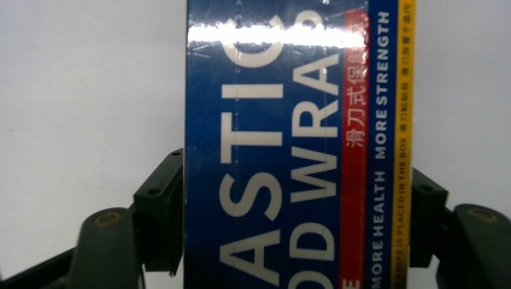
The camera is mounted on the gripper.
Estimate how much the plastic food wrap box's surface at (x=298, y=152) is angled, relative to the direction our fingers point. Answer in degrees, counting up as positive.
17
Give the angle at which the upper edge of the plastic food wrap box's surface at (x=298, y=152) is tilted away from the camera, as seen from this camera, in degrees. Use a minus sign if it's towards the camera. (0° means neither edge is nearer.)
-3
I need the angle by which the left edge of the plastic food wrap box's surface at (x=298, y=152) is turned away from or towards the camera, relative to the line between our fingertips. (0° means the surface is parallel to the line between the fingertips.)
5 degrees away
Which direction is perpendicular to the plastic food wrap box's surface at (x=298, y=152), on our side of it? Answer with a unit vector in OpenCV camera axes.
(-0.08, 0.02, -1.00)
